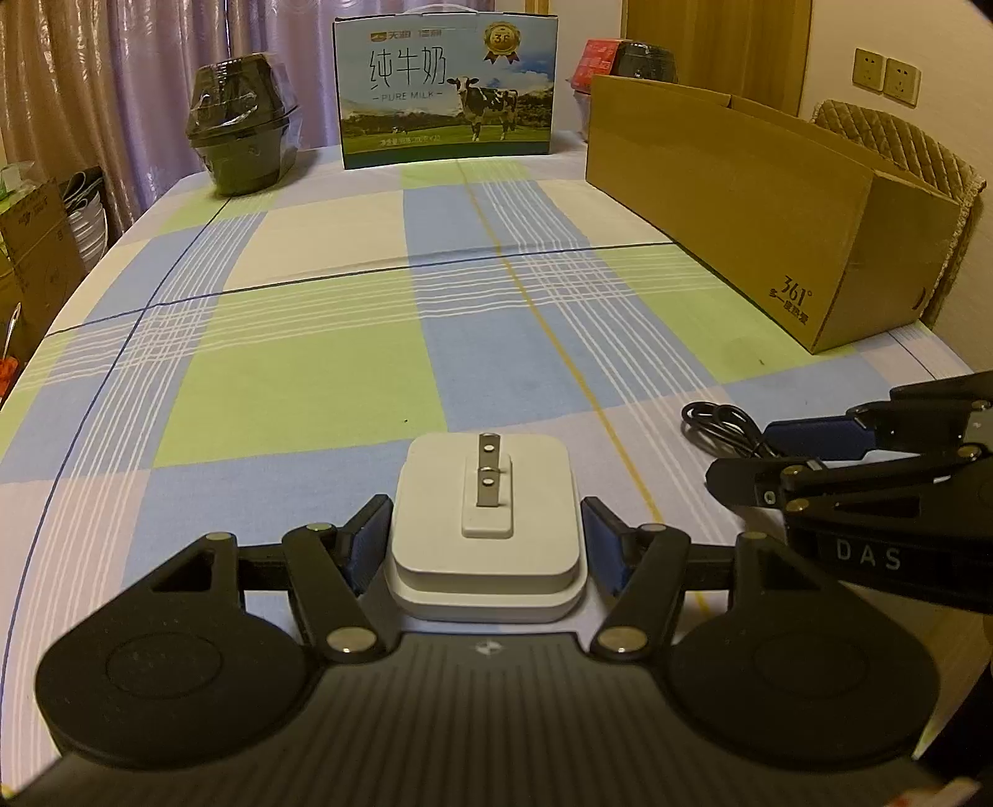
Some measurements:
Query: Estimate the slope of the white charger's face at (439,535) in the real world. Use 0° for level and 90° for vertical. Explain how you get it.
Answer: Normal (right, down, forward): [0.03, -0.71, -0.70]
Up: [0.03, -0.71, -0.70]
Result: 0°
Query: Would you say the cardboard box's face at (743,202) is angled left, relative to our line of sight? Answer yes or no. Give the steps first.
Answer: Normal (right, down, forward): [-0.95, 0.23, -0.22]
Result: Yes
